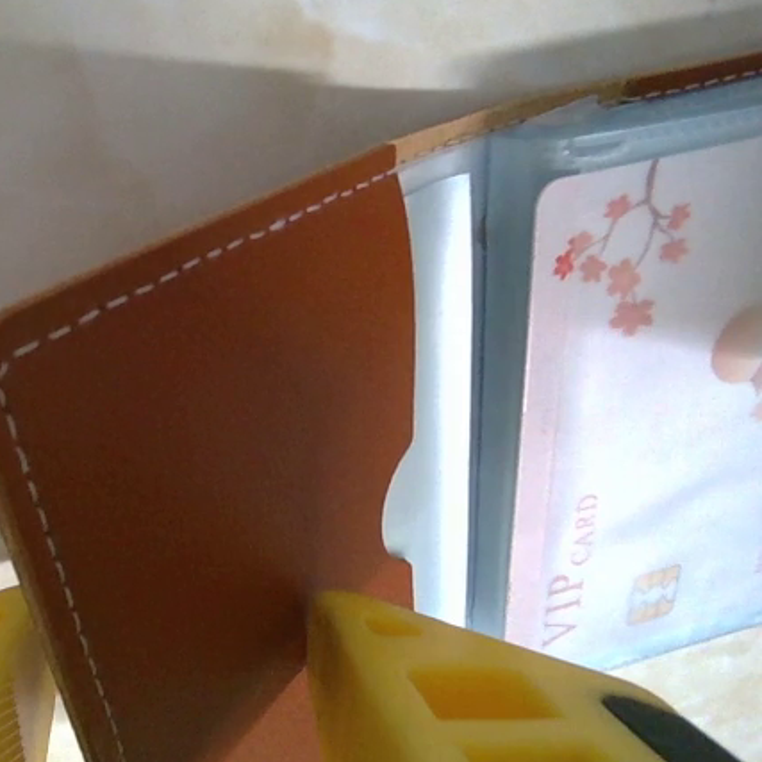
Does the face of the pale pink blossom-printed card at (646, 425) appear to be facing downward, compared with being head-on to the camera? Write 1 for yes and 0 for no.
1

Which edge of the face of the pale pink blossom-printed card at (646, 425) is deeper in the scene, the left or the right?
right

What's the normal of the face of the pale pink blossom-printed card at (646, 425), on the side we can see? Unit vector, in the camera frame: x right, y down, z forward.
(0.47, 0.41, -0.78)

